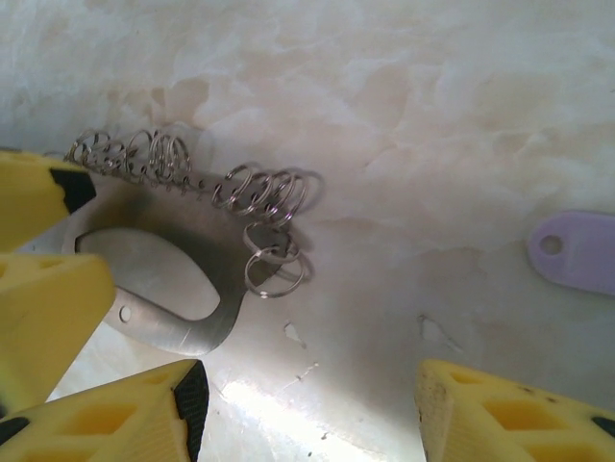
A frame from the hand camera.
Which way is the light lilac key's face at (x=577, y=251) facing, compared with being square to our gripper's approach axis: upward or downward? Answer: upward
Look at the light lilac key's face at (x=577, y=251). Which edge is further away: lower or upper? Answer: the upper edge
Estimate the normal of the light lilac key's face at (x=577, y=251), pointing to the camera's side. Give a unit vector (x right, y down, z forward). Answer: x=-0.43, y=-0.19, z=-0.88
